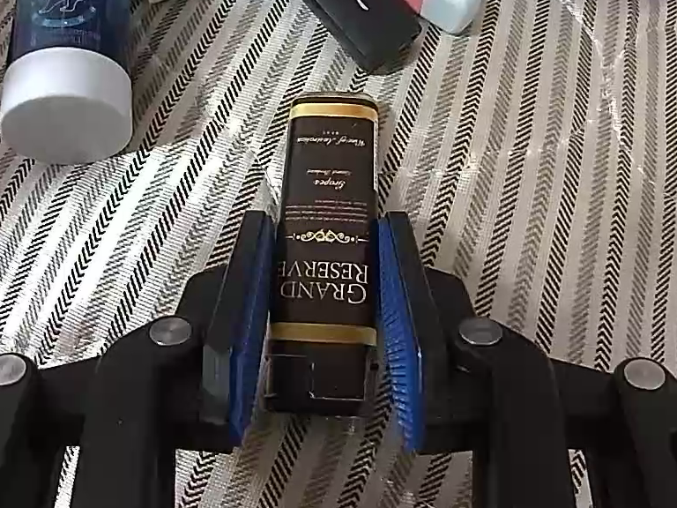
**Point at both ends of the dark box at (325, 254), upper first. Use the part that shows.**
(333, 92) and (317, 415)

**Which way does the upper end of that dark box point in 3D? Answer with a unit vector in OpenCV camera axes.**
(0.04, -0.96, 0.26)

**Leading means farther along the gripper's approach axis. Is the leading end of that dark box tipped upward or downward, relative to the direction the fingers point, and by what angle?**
43 deg up

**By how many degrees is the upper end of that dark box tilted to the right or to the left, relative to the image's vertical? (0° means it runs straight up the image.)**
3 deg right

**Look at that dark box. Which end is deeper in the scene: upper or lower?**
Upper

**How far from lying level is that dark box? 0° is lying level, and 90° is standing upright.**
0 deg

